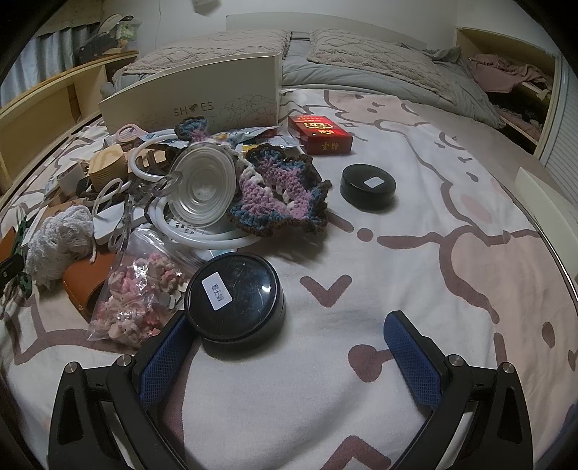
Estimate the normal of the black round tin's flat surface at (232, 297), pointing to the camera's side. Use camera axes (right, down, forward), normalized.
(-0.14, -0.63, -0.76)
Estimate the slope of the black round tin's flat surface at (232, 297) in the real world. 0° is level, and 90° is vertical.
11°.
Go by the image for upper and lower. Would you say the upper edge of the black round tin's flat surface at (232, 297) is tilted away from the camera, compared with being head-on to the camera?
Yes.
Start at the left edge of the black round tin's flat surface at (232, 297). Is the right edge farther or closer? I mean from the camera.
Closer.
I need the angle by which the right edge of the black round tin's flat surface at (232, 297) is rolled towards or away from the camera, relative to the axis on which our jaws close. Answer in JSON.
{"direction": "towards", "degrees": 8}
